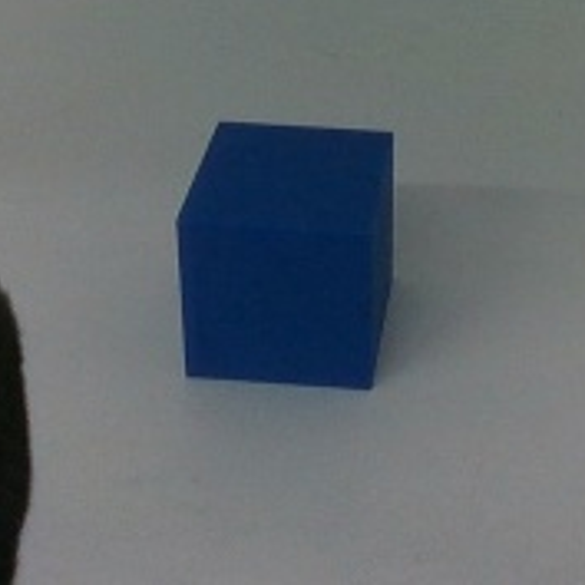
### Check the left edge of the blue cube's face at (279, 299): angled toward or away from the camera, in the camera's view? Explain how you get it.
Normal (right, down, forward): [-0.16, 0.63, -0.76]
Result: Away

